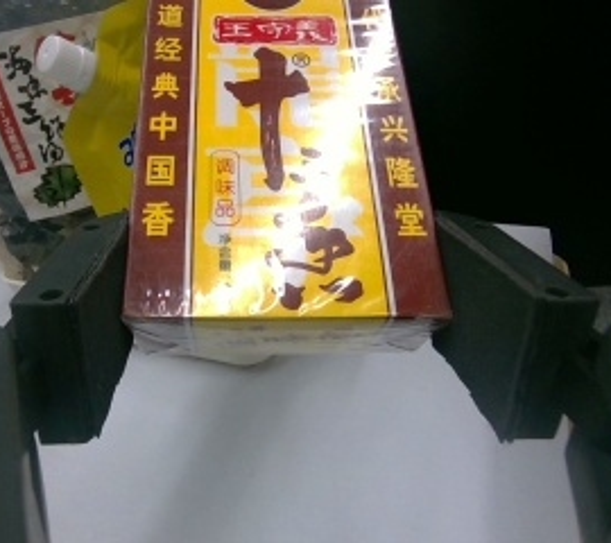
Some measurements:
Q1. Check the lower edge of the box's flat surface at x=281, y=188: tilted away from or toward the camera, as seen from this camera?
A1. toward

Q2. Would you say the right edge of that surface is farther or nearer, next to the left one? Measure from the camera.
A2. farther

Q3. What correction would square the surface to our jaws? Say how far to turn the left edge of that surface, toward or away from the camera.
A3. turn it away from the camera by 4°

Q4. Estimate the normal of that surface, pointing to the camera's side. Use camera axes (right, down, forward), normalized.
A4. x=0.17, y=-0.39, z=-0.91

